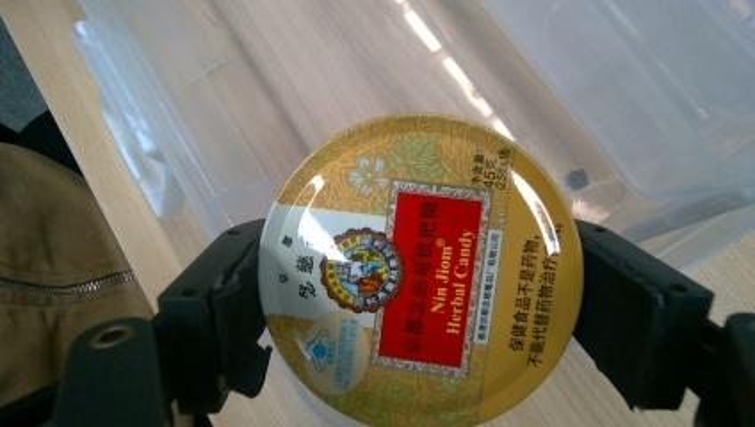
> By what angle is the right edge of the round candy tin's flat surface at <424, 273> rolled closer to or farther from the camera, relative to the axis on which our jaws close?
6° closer to the camera
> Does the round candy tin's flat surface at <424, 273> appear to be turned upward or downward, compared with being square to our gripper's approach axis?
upward
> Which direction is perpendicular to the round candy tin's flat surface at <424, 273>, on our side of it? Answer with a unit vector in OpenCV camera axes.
(-0.09, 0.02, -1.00)
